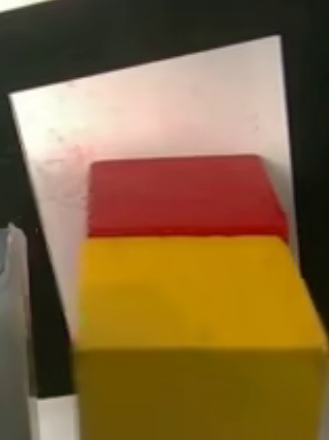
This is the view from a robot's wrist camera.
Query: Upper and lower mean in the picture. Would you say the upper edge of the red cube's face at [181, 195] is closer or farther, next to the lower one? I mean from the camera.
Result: farther
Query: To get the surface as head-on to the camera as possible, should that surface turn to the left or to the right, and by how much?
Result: turn it 1° right
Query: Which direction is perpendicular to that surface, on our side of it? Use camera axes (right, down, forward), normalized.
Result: [-0.01, -0.92, -0.39]
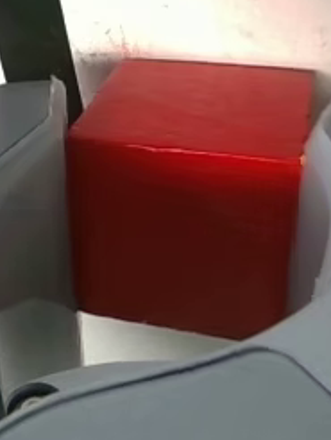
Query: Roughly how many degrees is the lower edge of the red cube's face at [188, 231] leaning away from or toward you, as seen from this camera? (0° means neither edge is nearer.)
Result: 28° away
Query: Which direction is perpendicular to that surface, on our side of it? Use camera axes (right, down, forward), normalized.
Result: [-0.21, 0.45, -0.87]
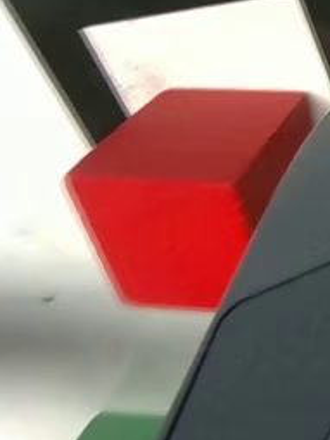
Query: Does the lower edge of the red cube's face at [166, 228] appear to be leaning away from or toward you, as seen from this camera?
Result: away
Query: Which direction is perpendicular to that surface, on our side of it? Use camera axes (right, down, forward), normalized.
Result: [-0.50, 0.61, -0.62]
